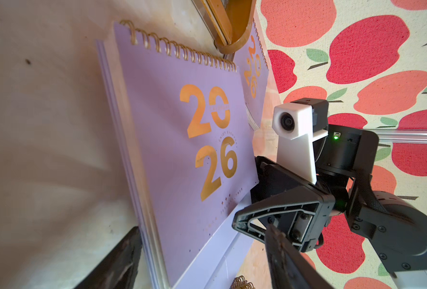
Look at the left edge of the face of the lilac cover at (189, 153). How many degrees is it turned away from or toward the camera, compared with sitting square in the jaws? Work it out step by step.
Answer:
Normal (right, down, forward): [0.80, -0.01, -0.59]
Line between the fingertips: [1.00, -0.01, 0.07]
Result: toward the camera by 49 degrees
